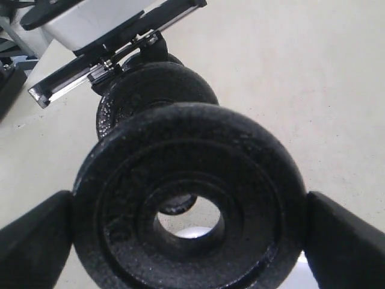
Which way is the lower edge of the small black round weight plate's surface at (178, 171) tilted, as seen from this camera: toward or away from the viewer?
Away
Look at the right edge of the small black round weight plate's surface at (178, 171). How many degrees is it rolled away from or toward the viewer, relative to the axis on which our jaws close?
2° away
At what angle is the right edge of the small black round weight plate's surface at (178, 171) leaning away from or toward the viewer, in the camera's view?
0°
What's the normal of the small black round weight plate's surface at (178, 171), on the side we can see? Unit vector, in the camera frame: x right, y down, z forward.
(0.05, 0.25, -0.97)
